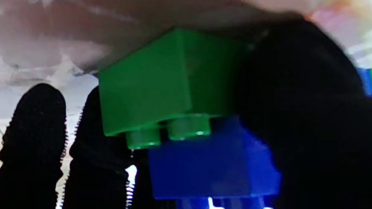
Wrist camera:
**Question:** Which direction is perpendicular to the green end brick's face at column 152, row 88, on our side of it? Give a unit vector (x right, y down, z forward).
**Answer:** x=-0.62, y=-0.03, z=-0.79

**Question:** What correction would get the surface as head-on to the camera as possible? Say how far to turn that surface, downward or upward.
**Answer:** Turn it downward by 4°

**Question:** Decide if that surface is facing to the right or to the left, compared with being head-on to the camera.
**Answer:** To the left

